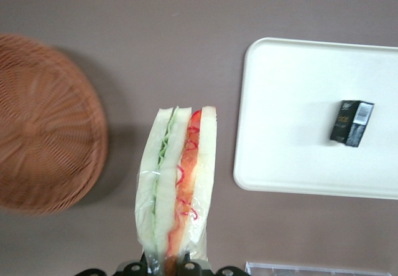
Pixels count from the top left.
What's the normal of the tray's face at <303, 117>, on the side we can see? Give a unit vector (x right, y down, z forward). [-0.02, 0.17, -0.99]
